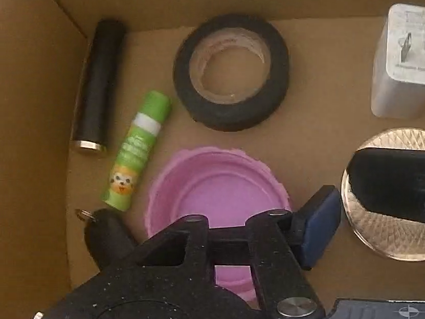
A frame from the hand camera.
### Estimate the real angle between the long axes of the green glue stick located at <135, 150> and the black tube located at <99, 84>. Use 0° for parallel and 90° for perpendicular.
23 deg

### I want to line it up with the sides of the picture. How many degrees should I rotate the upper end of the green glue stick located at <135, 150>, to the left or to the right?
turn it 23 deg left

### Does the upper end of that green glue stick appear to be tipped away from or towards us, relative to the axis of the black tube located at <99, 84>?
towards

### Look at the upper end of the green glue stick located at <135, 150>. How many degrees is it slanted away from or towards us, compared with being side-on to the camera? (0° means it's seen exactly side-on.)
2 deg away

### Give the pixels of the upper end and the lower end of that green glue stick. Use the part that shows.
<162, 93> and <112, 208>

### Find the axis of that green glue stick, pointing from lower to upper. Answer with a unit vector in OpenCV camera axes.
(0.41, -0.91, 0.10)

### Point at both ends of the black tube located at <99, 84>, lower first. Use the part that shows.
<89, 151> and <115, 18>

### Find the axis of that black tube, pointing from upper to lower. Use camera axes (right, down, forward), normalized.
(-0.04, 0.97, -0.23)

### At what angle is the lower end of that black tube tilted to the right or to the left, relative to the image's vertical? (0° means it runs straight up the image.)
11 deg left

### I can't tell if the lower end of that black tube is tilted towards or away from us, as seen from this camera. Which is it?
towards

